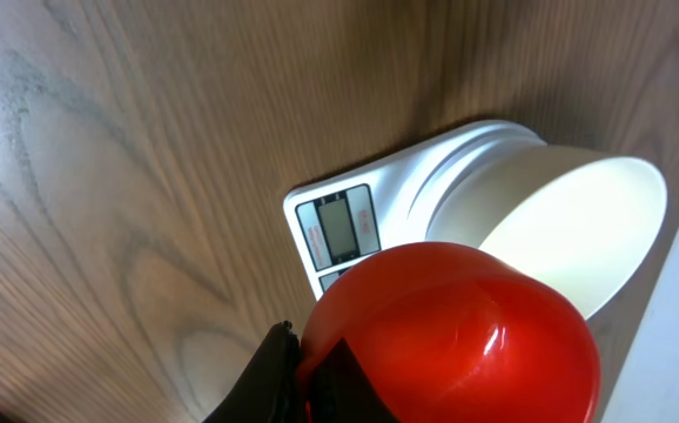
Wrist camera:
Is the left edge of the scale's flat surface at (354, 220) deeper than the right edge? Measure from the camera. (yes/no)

no

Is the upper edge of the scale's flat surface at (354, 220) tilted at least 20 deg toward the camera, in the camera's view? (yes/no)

yes

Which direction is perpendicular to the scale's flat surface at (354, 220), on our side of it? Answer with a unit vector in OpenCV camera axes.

[0.27, 0.53, -0.80]

